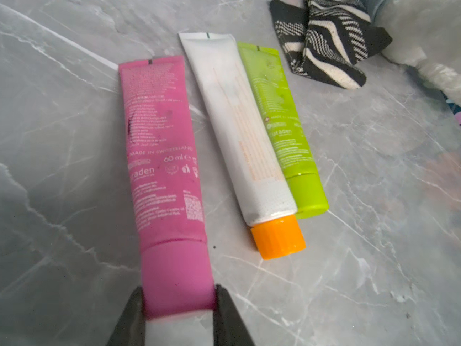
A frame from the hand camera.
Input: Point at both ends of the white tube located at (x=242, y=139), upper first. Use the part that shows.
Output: (x=201, y=21) and (x=283, y=255)
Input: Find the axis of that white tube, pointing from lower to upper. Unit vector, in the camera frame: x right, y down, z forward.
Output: (-0.29, -0.91, 0.28)
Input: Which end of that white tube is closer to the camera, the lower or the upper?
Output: lower
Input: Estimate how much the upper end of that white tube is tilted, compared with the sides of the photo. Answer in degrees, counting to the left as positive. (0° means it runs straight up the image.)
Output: 19
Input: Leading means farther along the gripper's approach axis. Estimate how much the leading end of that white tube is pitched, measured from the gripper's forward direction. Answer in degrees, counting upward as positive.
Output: 41
